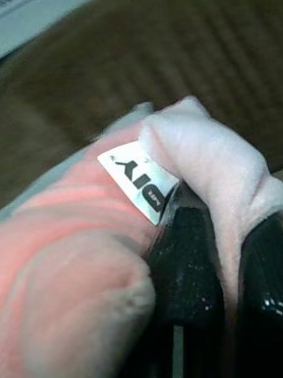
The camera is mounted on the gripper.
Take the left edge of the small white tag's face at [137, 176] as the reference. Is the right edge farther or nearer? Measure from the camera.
Nearer.
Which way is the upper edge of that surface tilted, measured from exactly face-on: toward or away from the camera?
Away.
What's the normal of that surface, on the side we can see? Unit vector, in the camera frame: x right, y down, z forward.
[-0.33, -0.47, -0.82]
